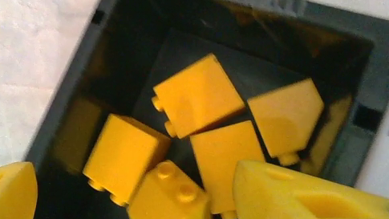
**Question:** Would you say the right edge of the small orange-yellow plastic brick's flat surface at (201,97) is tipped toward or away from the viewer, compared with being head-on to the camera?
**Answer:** toward

